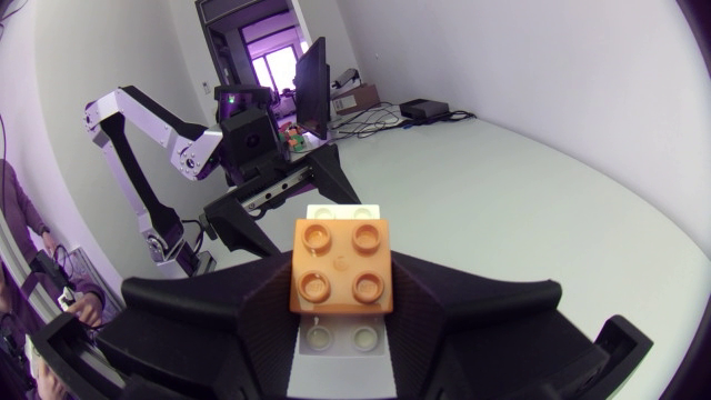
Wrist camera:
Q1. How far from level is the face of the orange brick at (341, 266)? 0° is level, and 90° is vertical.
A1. 43 degrees

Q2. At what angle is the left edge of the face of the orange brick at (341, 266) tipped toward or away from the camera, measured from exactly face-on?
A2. 4 degrees away

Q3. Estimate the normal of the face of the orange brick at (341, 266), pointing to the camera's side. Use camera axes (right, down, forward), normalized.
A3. x=-0.01, y=-0.31, z=-0.95

